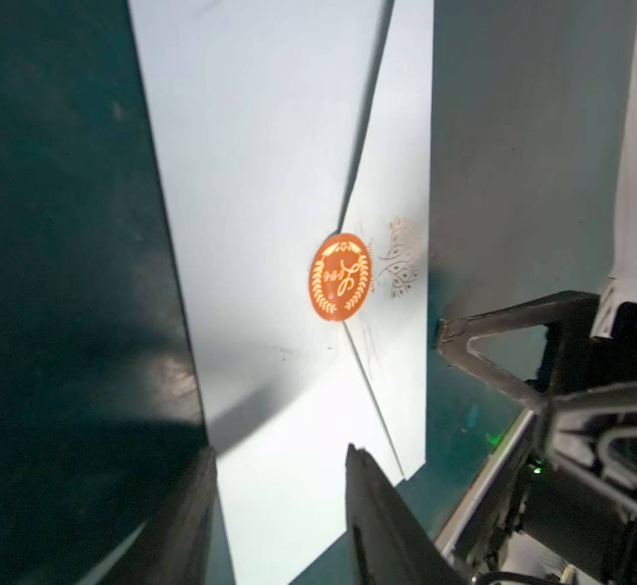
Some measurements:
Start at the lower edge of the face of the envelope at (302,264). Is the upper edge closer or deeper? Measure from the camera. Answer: closer
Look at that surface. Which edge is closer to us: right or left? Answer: left
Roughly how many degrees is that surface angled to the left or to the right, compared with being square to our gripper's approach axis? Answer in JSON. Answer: {"direction": "right", "degrees": 37}
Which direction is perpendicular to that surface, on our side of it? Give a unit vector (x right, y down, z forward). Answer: [0.67, 0.20, -0.72]
